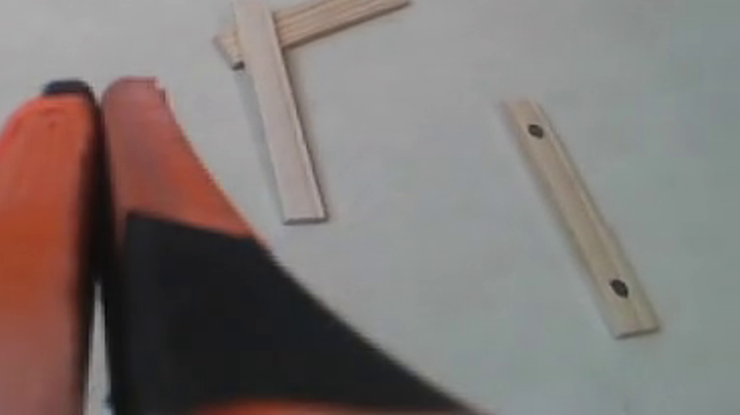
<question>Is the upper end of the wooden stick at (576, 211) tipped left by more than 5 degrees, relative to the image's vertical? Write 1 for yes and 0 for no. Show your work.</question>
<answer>Ends: upper (516, 99); lower (641, 334)
Result: 1</answer>
